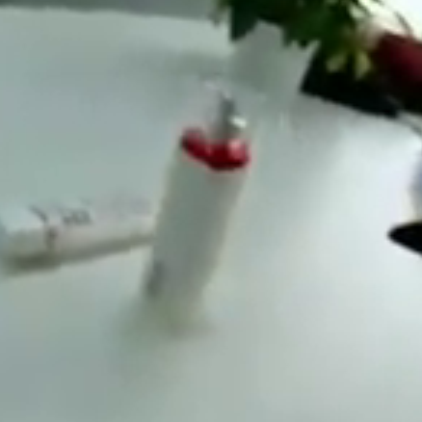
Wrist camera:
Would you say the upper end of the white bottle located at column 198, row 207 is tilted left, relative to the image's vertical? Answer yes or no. no
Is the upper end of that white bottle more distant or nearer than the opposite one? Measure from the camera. nearer
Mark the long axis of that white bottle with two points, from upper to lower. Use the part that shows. column 231, row 93 and column 161, row 320
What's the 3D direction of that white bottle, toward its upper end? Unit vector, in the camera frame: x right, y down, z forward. x=0.30, y=-0.89, z=-0.34
